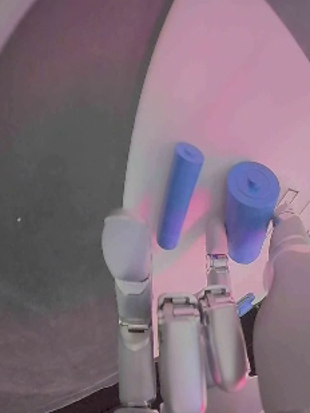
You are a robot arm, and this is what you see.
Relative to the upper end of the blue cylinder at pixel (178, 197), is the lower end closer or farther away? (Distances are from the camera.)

farther away

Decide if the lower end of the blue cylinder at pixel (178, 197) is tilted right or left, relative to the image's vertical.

left

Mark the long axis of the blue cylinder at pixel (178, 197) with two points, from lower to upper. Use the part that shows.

(165, 249) and (194, 146)

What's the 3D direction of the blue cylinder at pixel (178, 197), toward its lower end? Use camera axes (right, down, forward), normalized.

x=-0.18, y=0.77, z=0.62

